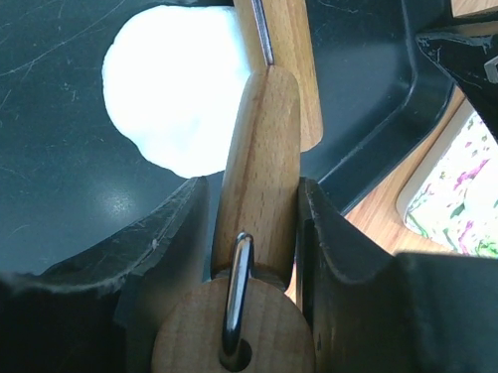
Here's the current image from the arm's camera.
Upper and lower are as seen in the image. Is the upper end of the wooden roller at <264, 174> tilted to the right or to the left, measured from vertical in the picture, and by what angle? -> 4 degrees right.
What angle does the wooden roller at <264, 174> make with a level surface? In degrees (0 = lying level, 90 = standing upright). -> 50 degrees.
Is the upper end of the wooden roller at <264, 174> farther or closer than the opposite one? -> Farther.
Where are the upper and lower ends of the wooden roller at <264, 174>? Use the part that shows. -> <272, 67> and <255, 286>
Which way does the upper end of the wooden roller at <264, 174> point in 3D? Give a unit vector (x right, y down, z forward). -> x=0.08, y=-0.81, z=0.59
